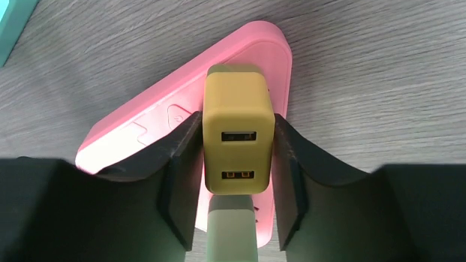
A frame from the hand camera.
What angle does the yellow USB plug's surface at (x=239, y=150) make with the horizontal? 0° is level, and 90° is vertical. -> 26°
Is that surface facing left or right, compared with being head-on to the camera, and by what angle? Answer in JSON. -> {"direction": "right", "degrees": 3}
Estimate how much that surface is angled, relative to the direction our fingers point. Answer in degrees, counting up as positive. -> 24
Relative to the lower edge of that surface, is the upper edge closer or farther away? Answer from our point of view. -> closer
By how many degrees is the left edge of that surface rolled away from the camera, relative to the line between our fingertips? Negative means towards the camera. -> -3
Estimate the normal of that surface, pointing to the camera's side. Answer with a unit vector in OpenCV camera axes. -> [0.02, 0.57, -0.82]
